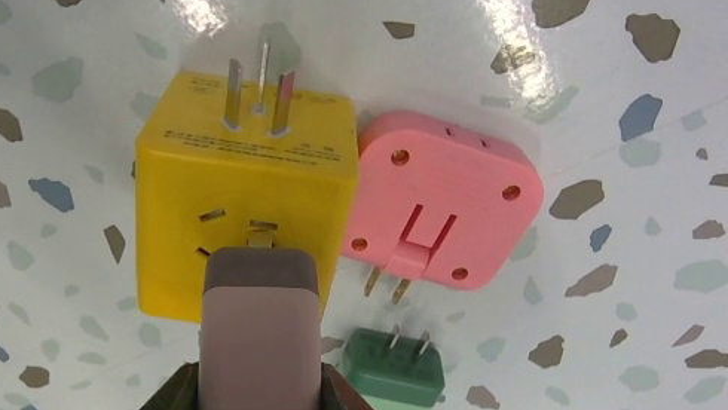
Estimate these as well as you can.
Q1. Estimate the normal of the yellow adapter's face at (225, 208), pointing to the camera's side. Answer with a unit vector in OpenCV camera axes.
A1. [0.06, 0.48, -0.88]

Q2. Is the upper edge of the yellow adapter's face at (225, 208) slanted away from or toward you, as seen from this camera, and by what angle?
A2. toward by 29 degrees

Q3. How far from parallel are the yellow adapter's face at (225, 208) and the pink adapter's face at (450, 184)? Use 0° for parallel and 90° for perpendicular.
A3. 1 degree

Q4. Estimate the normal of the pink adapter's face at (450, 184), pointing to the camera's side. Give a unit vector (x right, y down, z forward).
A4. [0.05, 0.50, -0.86]

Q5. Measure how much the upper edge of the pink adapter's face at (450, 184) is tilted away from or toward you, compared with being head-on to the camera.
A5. toward by 29 degrees

